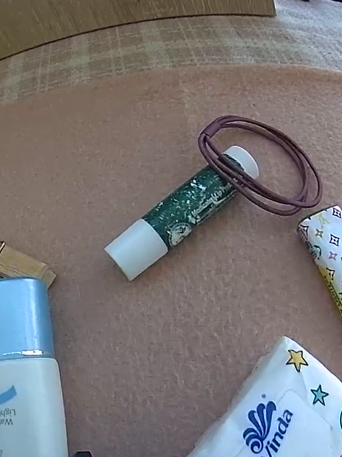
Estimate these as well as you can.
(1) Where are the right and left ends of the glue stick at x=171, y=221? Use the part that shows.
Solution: x=225, y=176 and x=117, y=267
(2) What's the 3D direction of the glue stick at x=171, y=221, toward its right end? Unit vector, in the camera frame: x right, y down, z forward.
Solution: x=0.74, y=-0.63, z=0.24
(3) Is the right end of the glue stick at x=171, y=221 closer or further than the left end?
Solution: Further.
